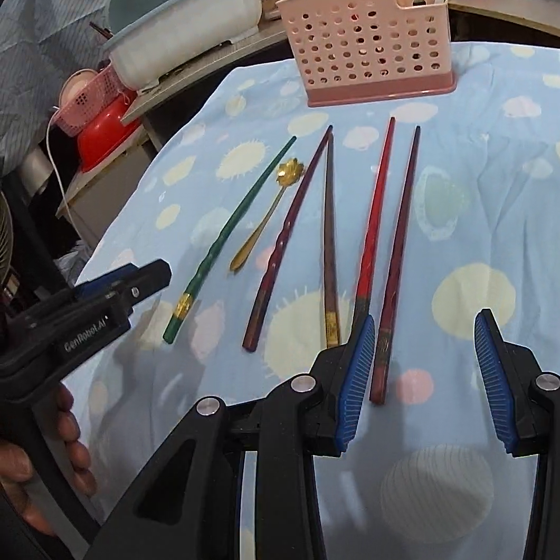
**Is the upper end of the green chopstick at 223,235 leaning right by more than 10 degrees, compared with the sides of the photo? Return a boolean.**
True

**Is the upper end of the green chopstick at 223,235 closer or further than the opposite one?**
Further.

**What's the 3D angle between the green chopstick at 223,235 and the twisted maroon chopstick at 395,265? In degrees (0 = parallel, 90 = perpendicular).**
5 degrees.

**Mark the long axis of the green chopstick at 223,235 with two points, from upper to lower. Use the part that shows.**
295,136 and 166,342

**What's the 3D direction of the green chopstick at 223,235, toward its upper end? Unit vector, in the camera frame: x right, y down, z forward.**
x=0.40, y=-0.81, z=0.42

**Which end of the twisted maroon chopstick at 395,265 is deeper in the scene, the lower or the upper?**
Upper.

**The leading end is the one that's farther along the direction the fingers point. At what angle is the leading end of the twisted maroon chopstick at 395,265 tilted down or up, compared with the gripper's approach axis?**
Up by 36 degrees.

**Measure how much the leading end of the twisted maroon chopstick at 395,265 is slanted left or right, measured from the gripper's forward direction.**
Right by 5 degrees.

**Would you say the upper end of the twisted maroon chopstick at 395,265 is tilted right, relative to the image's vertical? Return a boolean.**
True

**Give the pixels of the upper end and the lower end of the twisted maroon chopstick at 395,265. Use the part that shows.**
418,126 and 376,404

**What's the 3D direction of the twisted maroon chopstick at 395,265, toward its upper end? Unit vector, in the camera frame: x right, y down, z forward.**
x=0.32, y=-0.83, z=0.45

